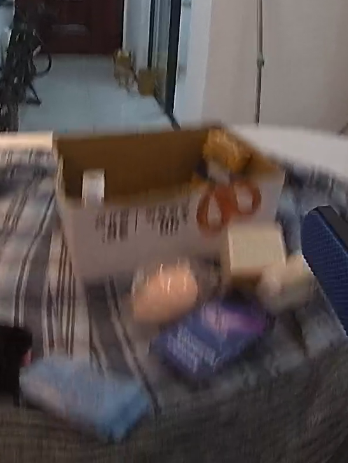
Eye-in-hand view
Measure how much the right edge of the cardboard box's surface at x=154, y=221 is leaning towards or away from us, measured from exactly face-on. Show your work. Normal (right, down, forward): x=0.34, y=0.55, z=-0.76
Result: 21 degrees away
